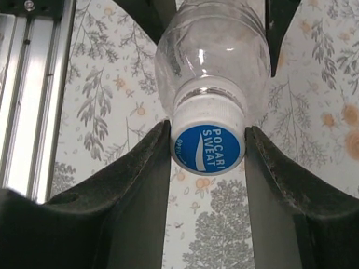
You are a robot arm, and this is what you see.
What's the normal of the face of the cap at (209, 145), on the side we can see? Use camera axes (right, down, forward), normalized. (-0.07, 0.54, -0.84)
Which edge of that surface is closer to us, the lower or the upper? Upper.
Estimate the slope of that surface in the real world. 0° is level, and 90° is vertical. 46°.
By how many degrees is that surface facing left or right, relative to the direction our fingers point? Right by 1°.
